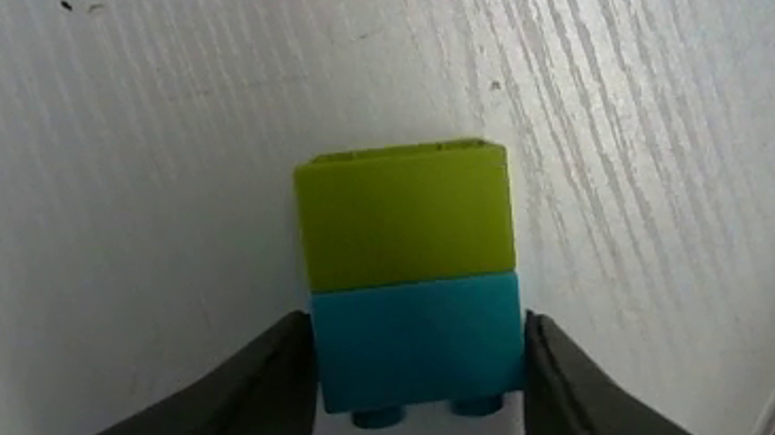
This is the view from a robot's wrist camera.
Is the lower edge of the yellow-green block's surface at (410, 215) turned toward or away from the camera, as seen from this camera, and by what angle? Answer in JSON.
{"direction": "away", "degrees": 8}
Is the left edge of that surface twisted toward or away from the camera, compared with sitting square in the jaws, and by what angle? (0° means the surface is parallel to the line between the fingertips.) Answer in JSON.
{"direction": "toward", "degrees": 3}
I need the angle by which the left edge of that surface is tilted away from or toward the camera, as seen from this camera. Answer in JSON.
{"direction": "none", "degrees": 0}
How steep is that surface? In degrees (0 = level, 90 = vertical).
1°
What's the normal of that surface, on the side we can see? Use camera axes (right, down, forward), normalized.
[-0.03, 0.14, -0.99]
